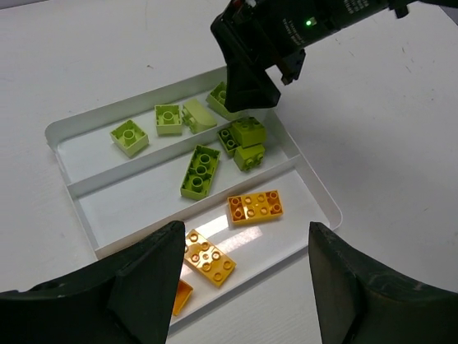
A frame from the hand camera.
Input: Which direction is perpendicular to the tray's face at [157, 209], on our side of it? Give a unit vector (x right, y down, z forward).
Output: (0.10, -0.44, -0.89)
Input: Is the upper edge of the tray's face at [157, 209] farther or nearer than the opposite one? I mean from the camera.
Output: Farther.
